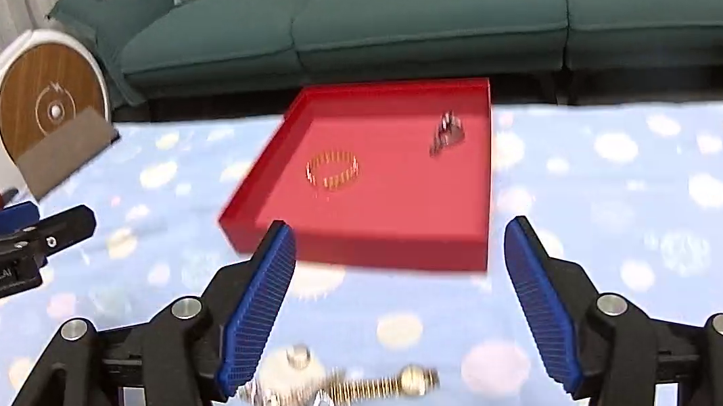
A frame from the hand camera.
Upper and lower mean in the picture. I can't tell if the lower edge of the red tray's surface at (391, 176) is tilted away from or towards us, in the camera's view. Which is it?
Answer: Towards
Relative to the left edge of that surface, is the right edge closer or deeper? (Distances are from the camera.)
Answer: Closer
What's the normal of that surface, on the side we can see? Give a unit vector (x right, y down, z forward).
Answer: x=-0.21, y=-0.70, z=-0.69
